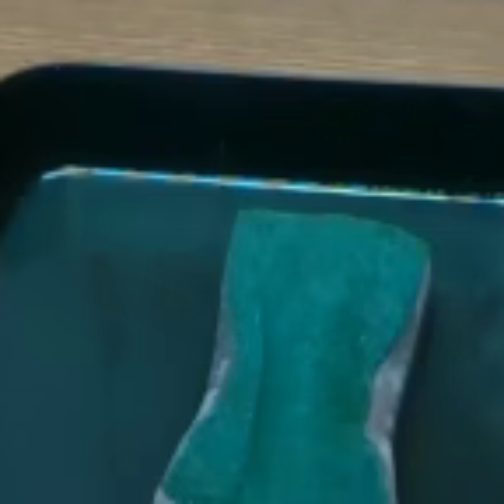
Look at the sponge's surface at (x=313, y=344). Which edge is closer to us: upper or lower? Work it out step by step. Normal (right, down, forward): [-0.02, -0.70, -0.71]
Result: The lower edge.
